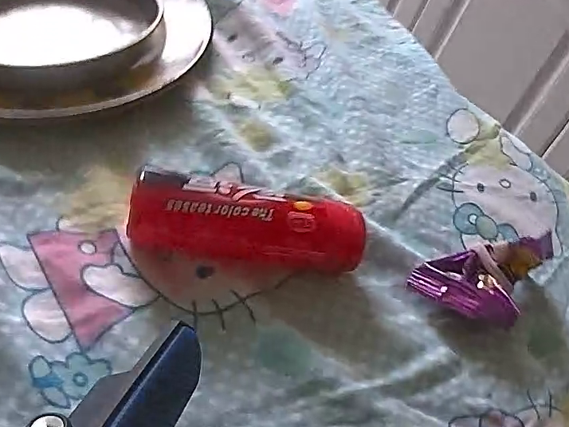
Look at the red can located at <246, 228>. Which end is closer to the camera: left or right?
Left
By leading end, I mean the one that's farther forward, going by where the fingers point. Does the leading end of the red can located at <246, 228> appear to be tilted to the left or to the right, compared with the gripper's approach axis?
Right
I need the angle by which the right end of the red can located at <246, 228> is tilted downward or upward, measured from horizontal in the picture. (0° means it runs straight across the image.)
Down by 9 deg
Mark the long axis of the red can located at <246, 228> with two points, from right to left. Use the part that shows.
<366, 245> and <128, 208>
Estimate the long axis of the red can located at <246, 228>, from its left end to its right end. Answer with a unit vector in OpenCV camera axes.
[0.95, 0.16, 0.25]
